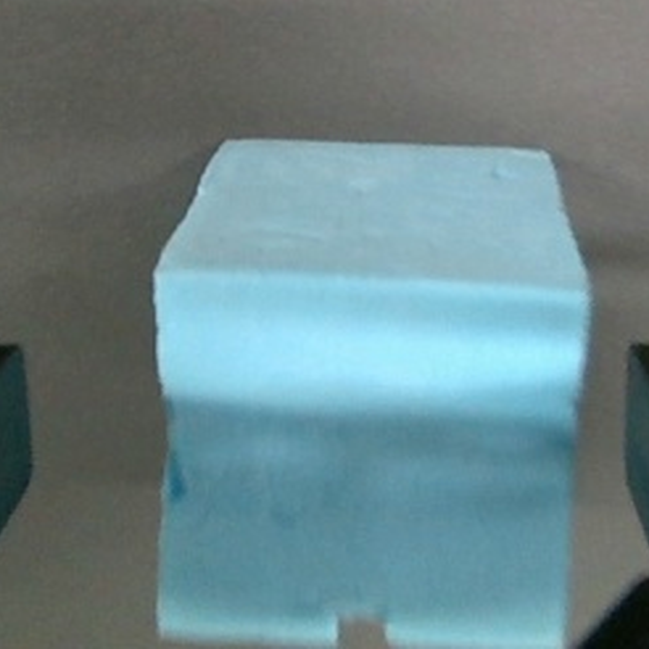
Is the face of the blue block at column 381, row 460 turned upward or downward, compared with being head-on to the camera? Down.
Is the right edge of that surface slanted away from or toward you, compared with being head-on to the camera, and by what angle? Toward by 1 degree.
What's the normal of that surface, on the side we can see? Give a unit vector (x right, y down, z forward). x=-0.06, y=0.42, z=-0.90
